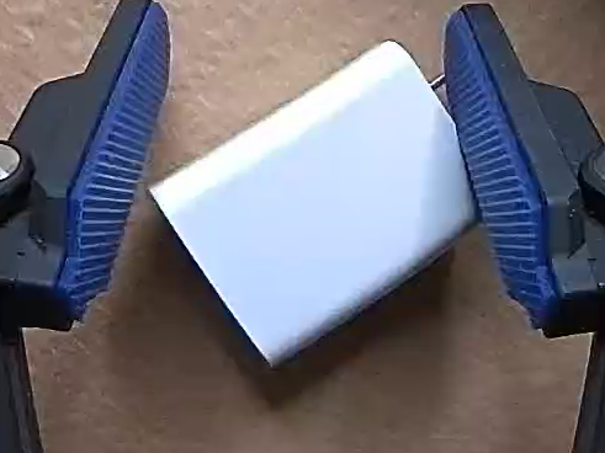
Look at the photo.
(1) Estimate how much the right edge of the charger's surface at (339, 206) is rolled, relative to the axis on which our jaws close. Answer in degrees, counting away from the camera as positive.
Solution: 7
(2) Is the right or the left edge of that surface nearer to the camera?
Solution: left
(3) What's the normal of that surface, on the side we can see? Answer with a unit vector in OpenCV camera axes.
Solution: (0.12, 0.14, -0.98)
